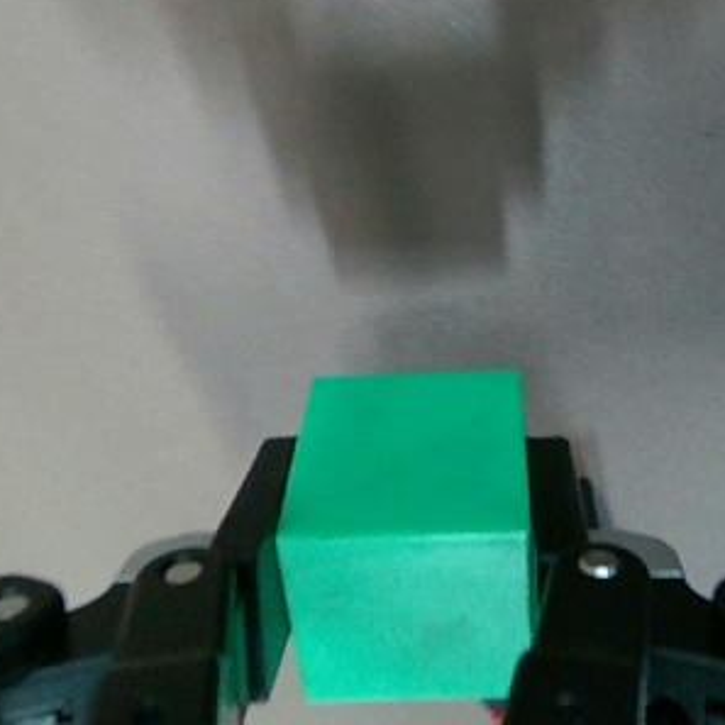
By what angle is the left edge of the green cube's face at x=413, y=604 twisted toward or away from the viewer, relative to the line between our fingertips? 1 deg away
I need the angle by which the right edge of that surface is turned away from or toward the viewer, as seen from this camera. 5 deg toward
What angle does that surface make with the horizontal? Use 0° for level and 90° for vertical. 10 deg
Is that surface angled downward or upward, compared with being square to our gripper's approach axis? down
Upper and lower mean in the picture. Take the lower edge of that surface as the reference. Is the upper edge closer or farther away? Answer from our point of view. closer
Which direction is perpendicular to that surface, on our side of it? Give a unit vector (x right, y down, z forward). (-0.12, 0.57, -0.81)
